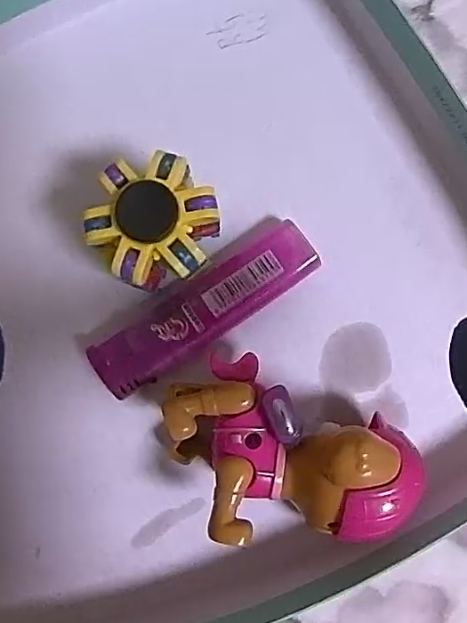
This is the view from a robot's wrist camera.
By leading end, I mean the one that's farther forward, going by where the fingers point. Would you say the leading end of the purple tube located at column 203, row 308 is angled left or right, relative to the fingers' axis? Right.
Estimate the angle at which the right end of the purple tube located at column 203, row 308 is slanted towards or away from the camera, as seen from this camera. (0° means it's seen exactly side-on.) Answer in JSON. {"direction": "none", "degrees": 0}
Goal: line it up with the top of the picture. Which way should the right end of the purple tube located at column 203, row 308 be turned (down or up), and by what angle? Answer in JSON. {"turn": "down", "degrees": 38}
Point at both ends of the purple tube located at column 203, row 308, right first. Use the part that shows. column 301, row 229 and column 102, row 383
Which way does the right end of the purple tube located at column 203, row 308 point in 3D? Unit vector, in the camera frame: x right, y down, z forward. [0.78, -0.62, 0.04]
